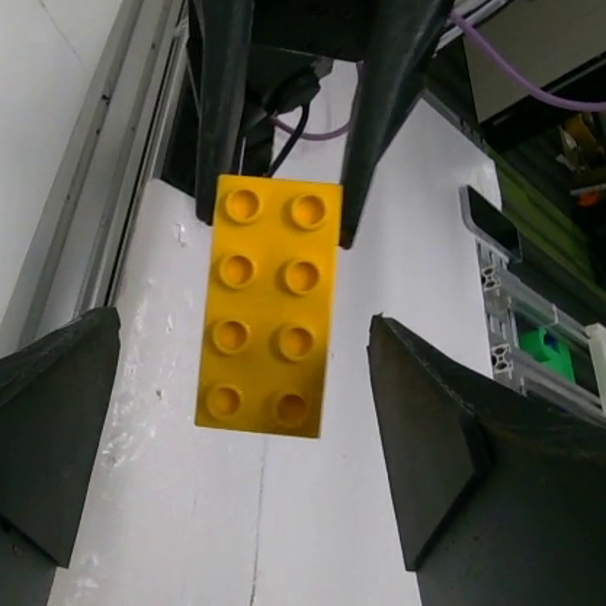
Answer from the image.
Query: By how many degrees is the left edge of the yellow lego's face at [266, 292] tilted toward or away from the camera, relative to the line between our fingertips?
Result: 2° away
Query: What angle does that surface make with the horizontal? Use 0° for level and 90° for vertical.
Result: 48°
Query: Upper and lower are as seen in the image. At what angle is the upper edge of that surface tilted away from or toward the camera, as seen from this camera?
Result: 1° away
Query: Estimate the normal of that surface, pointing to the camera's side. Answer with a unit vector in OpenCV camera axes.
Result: [0.02, 0.00, -1.00]
